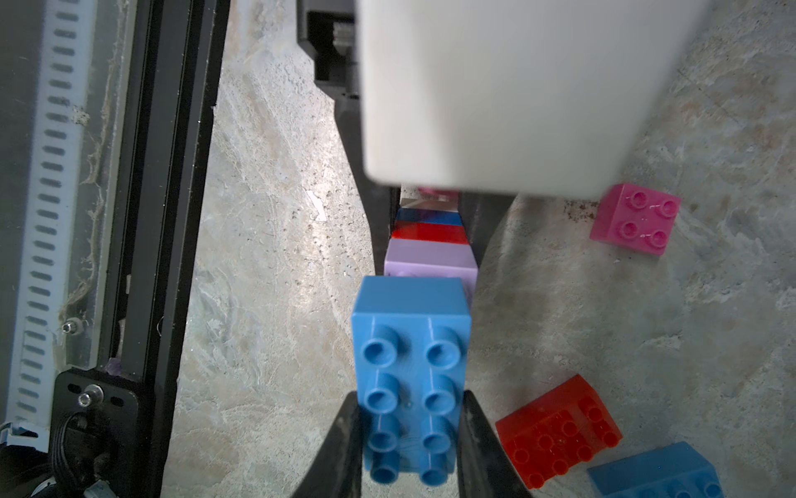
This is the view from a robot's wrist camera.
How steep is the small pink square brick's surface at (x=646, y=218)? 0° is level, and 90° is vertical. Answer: 2 deg
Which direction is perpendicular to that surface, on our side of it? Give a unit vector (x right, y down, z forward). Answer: x=-0.12, y=0.07, z=-0.99
